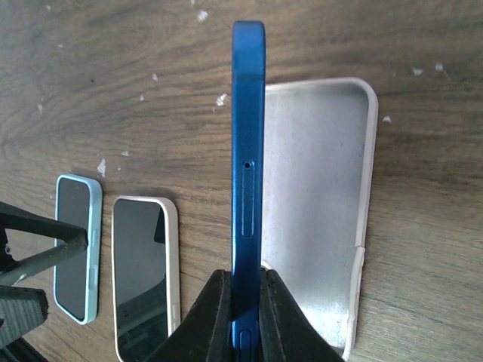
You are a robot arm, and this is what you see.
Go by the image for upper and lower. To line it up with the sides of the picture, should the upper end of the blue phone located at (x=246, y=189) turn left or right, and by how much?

0 deg

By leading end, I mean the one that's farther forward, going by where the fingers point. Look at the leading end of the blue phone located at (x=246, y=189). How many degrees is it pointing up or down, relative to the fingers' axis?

73 deg up

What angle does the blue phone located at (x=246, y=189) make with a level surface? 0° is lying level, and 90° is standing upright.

5 deg

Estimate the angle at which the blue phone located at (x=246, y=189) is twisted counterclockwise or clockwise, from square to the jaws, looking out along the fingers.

0 deg

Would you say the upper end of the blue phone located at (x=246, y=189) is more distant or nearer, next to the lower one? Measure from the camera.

nearer

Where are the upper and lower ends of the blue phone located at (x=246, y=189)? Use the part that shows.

(x=248, y=21) and (x=245, y=361)

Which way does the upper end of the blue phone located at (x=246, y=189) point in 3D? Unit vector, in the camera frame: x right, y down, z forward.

[0.01, -0.99, -0.13]

